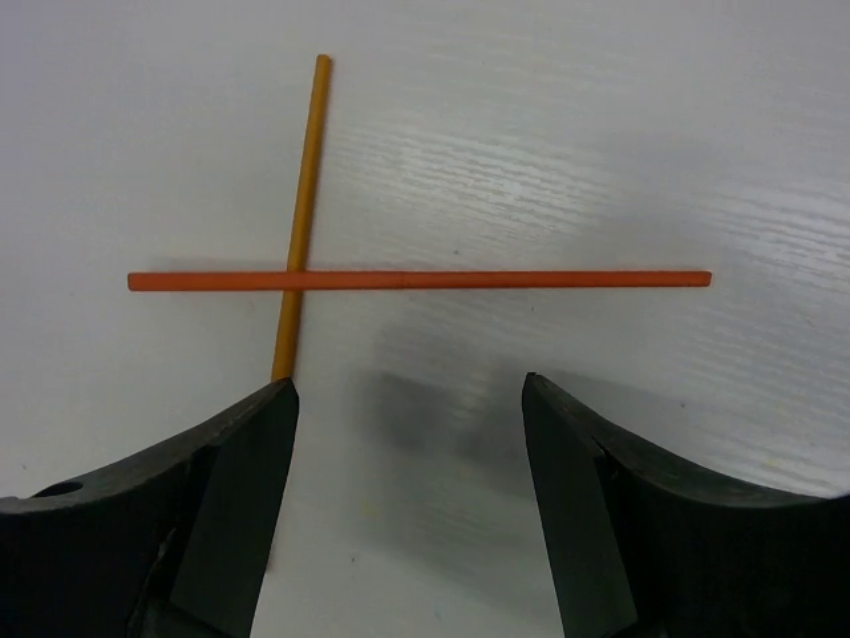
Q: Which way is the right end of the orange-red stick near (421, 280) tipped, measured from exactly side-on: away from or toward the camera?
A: toward
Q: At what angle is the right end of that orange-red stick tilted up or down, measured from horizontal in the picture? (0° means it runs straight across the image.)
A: 0 degrees
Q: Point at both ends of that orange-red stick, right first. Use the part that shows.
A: (711, 278) and (128, 282)
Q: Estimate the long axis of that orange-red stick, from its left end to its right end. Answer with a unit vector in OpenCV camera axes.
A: x=0.96, y=0.01, z=-0.29
